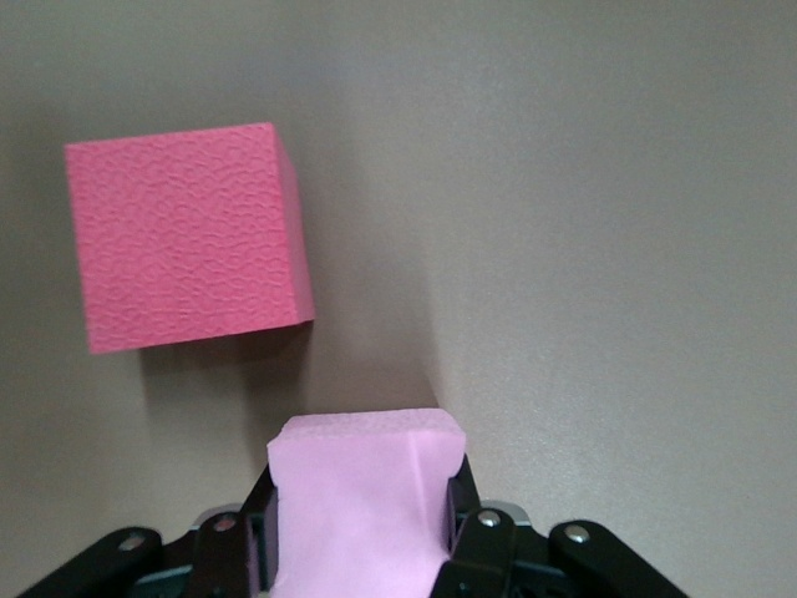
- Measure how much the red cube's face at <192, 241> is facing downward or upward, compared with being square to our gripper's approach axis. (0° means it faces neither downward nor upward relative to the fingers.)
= 8 deg up.
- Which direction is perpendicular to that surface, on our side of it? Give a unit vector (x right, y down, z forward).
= [0.03, -0.02, -1.00]
